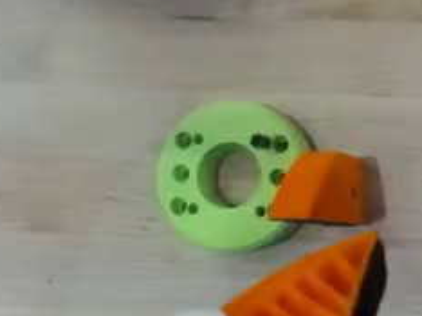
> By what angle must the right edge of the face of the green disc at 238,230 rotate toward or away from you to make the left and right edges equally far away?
Turn it 27° away from me
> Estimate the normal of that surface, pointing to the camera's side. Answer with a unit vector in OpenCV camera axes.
(-0.49, -0.13, -0.86)
